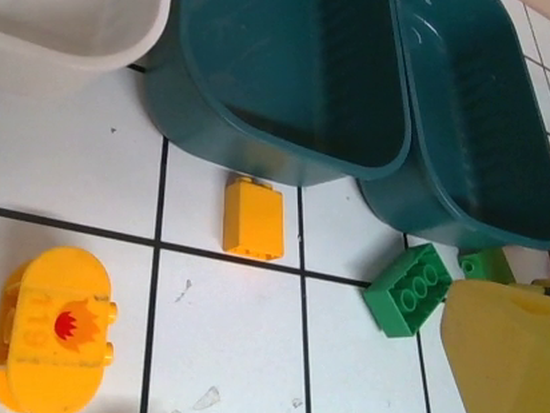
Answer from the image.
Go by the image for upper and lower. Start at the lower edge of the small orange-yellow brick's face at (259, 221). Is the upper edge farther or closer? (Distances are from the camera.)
farther
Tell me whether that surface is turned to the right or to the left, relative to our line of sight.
right
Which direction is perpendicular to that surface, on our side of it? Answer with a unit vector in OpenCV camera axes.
[0.62, -0.24, -0.74]
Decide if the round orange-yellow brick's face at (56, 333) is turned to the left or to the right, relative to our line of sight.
right
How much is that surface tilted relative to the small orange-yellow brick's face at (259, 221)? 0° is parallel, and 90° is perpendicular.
1 degree
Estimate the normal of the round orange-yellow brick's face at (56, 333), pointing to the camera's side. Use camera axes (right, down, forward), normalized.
[0.63, -0.23, -0.75]
